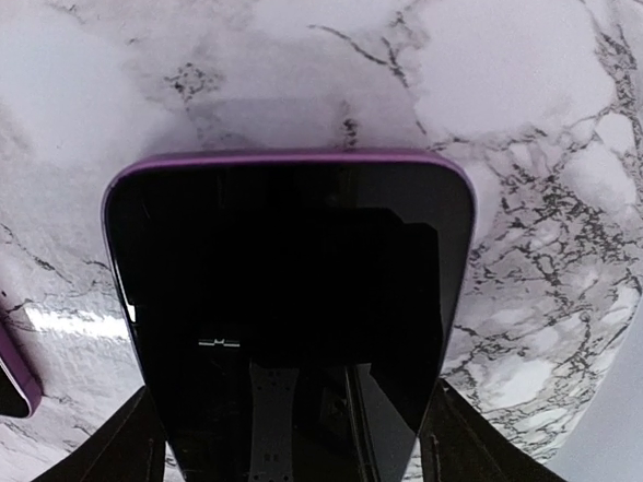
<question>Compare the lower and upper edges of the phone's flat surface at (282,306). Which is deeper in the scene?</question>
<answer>The lower edge.</answer>
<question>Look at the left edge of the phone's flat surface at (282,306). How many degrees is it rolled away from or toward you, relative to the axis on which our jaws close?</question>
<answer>Toward me by 1 degree.</answer>
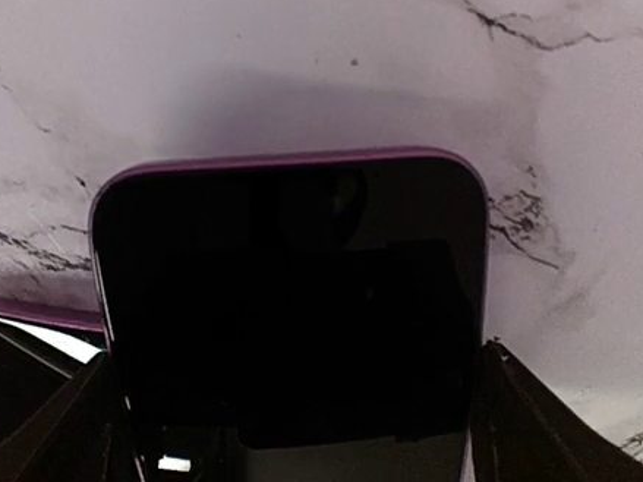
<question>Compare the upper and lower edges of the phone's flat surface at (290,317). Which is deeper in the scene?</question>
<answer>The lower edge.</answer>
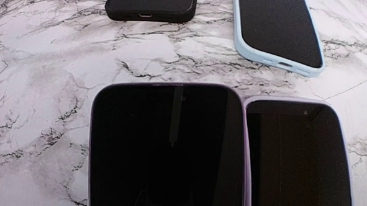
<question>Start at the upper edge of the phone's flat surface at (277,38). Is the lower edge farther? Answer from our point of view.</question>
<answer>No.</answer>
